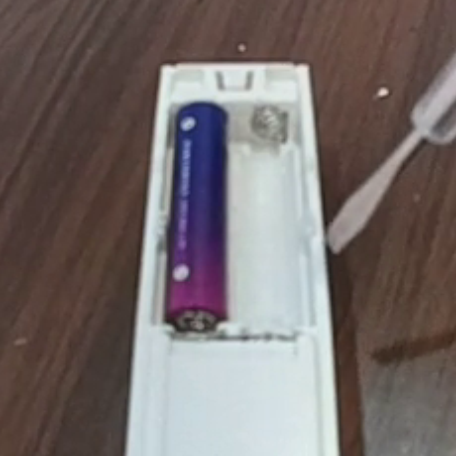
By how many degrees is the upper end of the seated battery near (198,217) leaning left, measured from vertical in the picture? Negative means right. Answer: -1
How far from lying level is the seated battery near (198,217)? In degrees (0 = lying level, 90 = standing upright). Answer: 1°
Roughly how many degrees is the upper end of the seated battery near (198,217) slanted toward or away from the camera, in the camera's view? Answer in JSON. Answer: {"direction": "away", "degrees": 37}
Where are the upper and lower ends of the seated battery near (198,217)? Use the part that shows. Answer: (202,101) and (196,332)
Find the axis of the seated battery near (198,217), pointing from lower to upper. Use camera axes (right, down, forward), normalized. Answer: x=0.00, y=-0.82, z=0.58
